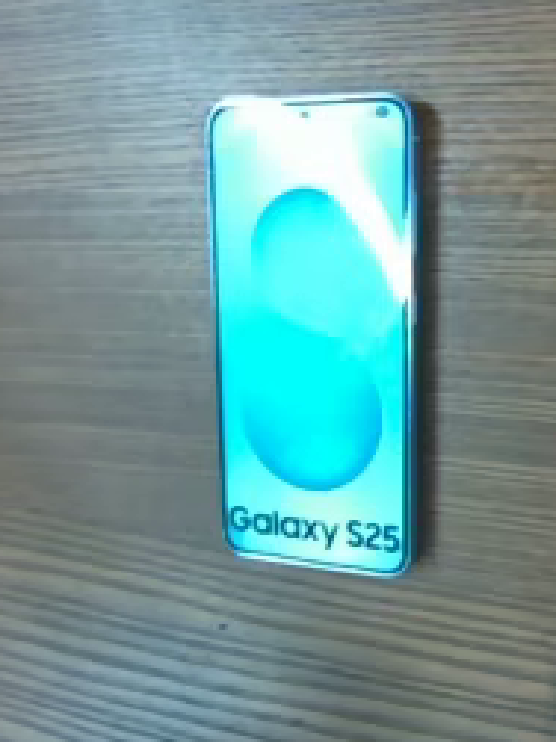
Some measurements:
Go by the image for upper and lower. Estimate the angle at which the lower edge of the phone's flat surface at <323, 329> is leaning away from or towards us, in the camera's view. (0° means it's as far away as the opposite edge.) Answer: away by 5°
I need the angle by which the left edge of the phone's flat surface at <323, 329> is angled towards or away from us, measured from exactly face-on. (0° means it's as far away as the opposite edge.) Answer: away by 29°
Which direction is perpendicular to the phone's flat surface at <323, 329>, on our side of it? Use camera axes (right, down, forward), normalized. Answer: (-0.53, 0.12, -0.84)
